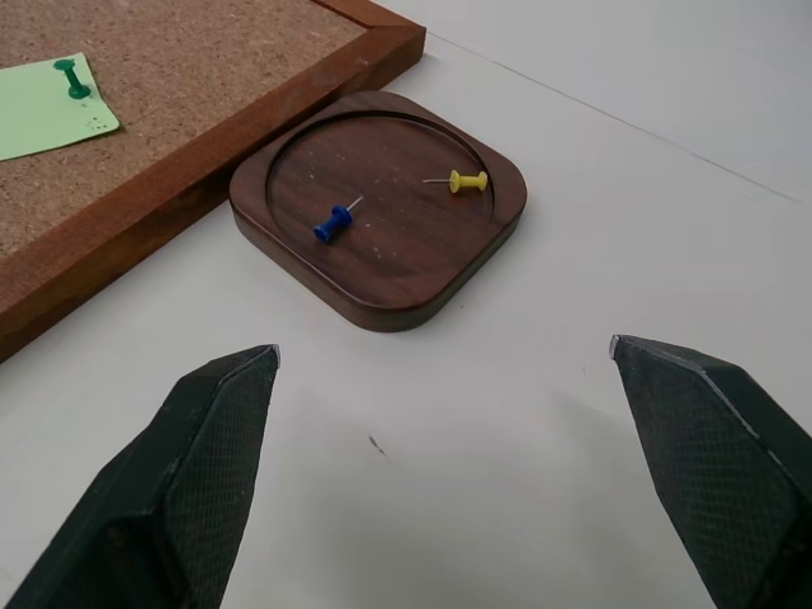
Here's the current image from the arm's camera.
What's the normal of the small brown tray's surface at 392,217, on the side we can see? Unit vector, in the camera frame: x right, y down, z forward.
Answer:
[0.11, -0.54, -0.83]
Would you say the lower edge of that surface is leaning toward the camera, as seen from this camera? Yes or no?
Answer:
yes
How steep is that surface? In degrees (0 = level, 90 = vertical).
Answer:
1 deg
